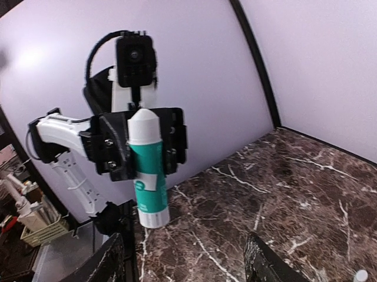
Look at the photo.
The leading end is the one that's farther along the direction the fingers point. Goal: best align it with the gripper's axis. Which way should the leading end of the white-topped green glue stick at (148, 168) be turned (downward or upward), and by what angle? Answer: Turn it 75 deg down
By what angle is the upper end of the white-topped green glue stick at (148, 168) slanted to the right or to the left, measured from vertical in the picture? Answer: 7 deg left
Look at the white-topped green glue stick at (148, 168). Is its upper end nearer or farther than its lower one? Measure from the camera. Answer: Nearer
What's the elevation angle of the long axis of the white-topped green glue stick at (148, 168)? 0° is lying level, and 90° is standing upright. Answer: 67 deg
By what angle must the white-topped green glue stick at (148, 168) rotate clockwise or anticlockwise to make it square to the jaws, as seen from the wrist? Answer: Turn it 4 deg clockwise
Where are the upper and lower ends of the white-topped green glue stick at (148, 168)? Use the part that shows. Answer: (142, 108) and (157, 227)
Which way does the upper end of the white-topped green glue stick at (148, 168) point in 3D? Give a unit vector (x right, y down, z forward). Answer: [-0.07, -0.98, -0.18]
